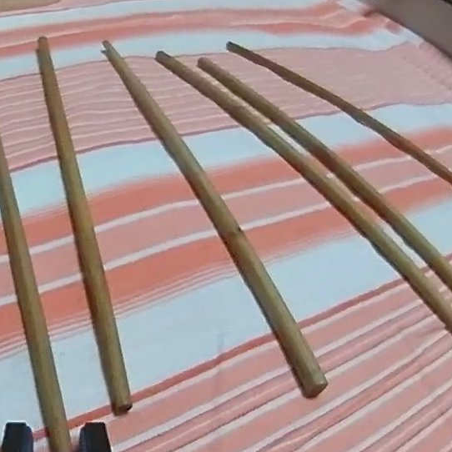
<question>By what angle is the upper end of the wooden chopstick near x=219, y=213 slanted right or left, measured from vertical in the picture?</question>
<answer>left by 32 deg</answer>
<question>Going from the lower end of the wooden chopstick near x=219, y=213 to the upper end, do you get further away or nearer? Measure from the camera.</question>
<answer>further away</answer>
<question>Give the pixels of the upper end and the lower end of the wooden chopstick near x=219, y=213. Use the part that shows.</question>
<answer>x=102, y=43 and x=318, y=394</answer>
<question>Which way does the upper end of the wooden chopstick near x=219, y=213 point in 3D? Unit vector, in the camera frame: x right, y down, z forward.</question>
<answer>(-0.40, -0.66, 0.63)</answer>
